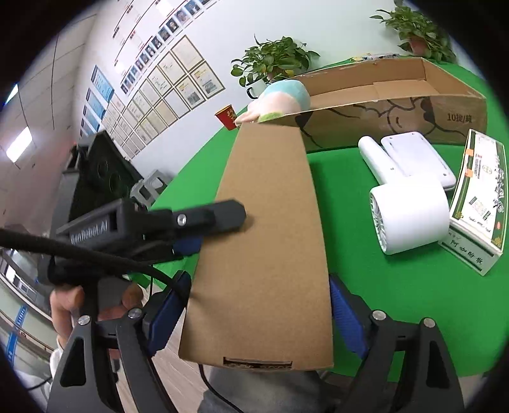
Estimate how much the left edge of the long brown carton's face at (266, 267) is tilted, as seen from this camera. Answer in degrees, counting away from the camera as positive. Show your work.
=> Normal (right, down, forward): [0.00, -0.68, -0.73]
Result: -3
